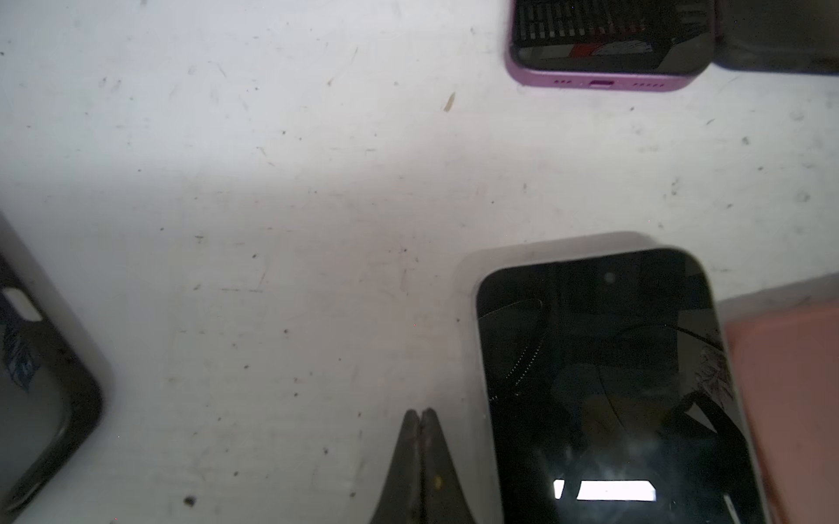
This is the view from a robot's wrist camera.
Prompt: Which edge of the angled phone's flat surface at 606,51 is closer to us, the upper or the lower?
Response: the lower edge

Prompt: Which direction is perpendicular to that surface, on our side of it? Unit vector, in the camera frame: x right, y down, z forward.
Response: (-0.08, -0.13, -0.99)

